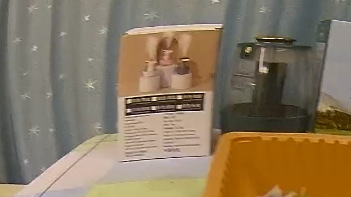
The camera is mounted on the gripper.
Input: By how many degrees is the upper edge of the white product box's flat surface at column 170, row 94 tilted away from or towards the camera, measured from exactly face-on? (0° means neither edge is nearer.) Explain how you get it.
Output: Normal (right, down, forward): x=-0.13, y=0.13, z=-0.98
Result: 7° towards
